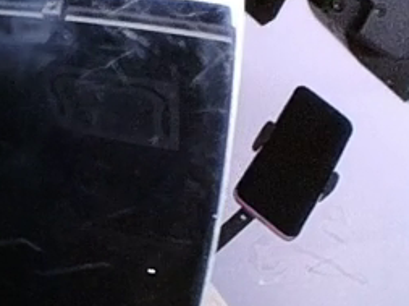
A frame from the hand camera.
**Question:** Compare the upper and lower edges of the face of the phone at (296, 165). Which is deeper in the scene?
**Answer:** Upper

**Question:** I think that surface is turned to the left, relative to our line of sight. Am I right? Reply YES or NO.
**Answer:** NO

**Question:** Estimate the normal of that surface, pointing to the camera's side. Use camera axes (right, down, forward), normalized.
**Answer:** [0.22, -0.39, -0.89]

